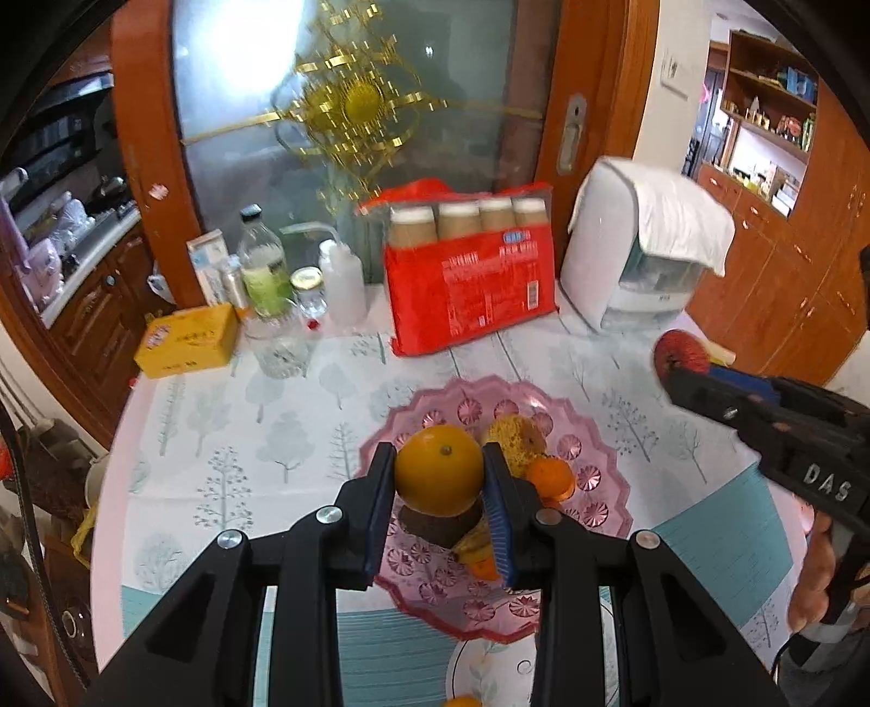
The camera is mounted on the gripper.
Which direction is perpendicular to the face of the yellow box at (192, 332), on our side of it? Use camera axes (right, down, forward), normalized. x=0.07, y=-0.67, z=-0.74
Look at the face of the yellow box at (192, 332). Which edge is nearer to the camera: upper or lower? the lower edge
